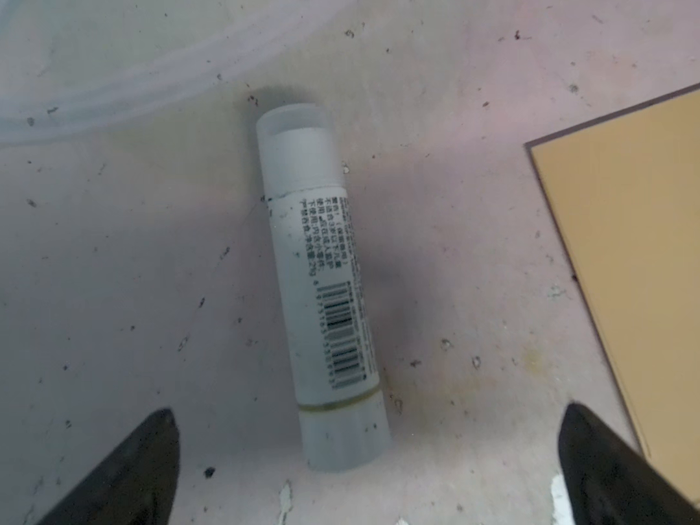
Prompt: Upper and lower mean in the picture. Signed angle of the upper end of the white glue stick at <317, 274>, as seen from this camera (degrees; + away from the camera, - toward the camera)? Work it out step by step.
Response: Ends: upper <287, 105>; lower <351, 467>
Axis, lower to upper (right, down, forward): x=-0.21, y=-0.98, z=0.03
Result: 1

